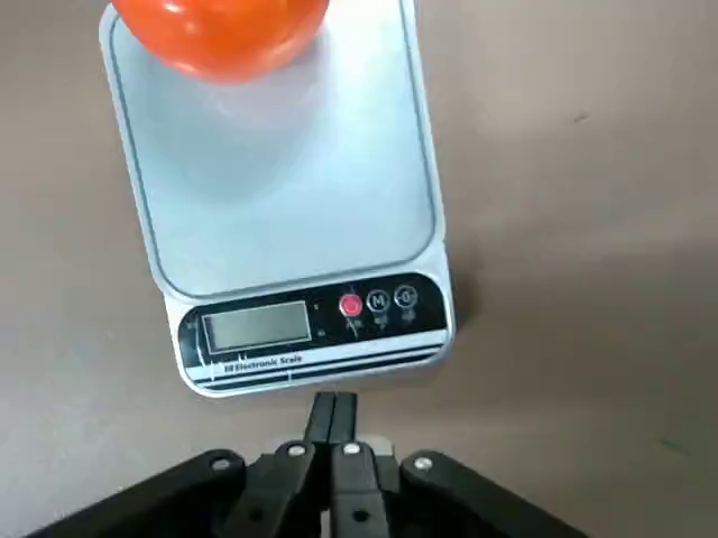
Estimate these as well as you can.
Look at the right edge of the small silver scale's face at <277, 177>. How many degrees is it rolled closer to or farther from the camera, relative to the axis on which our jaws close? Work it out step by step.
Normal (right, down, forward): [0.03, 0.08, -1.00]
Line between the fingertips: [1.00, 0.00, -0.02]
Result: farther by 3°
